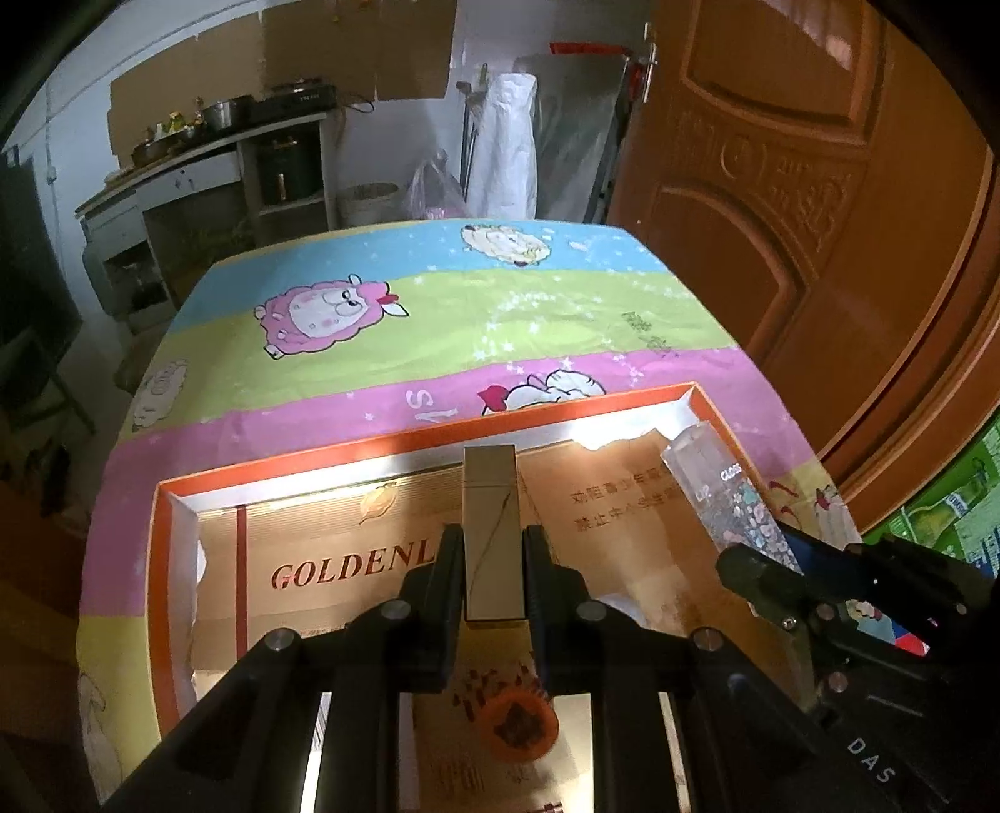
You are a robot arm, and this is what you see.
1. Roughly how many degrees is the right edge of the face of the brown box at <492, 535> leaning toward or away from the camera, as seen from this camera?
Away from the camera by 3 deg.
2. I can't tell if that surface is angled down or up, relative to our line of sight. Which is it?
Up.
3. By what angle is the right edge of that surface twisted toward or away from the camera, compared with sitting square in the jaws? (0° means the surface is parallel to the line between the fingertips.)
Away from the camera by 3 deg.
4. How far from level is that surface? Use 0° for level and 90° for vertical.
3 deg.
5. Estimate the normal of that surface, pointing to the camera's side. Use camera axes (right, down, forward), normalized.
[0.07, -0.64, -0.76]
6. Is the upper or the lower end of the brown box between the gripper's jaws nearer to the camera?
The lower end.
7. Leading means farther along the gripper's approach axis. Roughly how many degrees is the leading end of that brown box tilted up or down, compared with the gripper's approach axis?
Up by 39 deg.
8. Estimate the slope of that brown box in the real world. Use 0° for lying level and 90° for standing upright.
3 deg.
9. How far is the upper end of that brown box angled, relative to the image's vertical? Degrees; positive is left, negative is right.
1
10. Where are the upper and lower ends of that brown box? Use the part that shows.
<491, 446> and <495, 620>
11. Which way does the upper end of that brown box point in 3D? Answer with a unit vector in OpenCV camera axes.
[-0.03, -0.77, 0.64]
